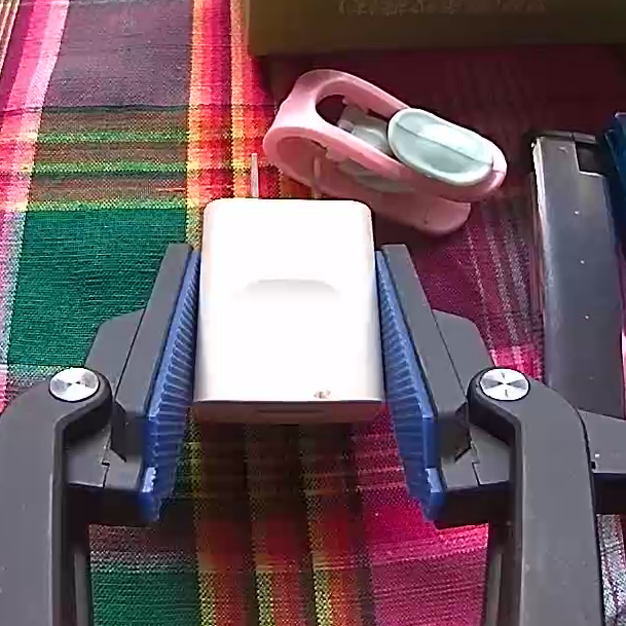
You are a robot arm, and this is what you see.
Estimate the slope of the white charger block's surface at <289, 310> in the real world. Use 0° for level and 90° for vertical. 4 deg
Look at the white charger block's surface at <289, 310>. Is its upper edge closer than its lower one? No
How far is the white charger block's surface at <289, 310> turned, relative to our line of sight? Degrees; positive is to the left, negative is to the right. -1
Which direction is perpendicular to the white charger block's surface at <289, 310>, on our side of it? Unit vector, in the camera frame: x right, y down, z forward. [0.05, -0.33, -0.94]
